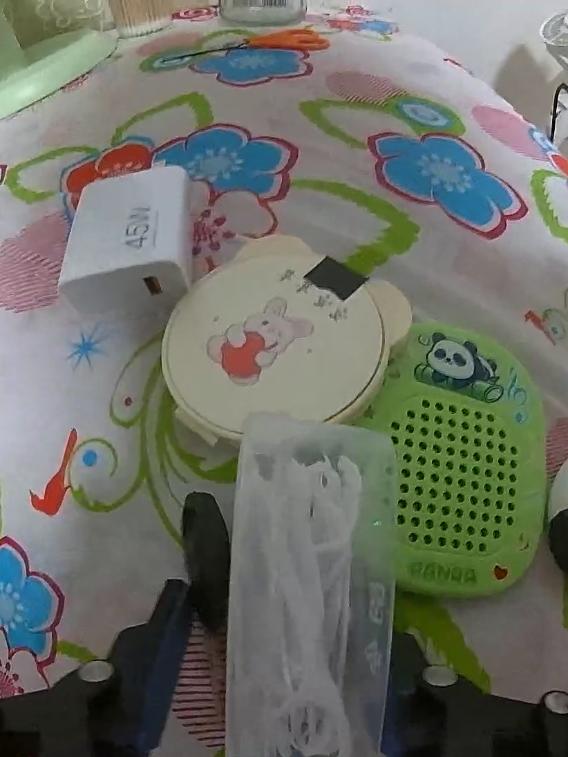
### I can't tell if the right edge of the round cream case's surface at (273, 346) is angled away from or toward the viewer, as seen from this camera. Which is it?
Toward the viewer

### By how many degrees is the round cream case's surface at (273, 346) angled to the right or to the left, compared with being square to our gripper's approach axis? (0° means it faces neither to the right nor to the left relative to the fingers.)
To the left by 11 degrees

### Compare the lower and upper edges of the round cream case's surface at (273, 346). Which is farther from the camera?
The upper edge

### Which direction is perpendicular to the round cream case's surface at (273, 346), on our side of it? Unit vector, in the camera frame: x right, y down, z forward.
x=-0.11, y=-0.44, z=-0.89

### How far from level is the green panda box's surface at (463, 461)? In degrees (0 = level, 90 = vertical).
0 degrees

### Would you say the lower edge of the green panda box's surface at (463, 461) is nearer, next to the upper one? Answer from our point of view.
Yep

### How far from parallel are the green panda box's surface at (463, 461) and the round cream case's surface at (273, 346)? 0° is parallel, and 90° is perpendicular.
7 degrees

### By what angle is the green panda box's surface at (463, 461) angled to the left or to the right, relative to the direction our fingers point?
To the left by 3 degrees

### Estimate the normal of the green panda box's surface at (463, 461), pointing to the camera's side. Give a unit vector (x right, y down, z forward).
x=0.01, y=-0.41, z=-0.91

